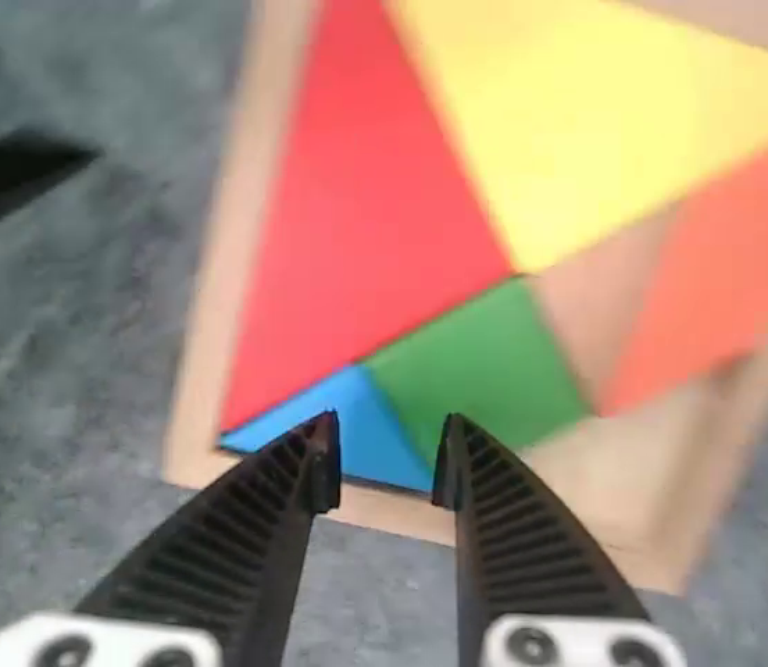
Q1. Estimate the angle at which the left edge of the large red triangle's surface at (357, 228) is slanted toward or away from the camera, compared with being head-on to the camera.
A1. 3 degrees away from the camera.

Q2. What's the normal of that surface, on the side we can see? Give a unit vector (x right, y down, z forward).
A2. (-0.01, 0.28, -0.96)

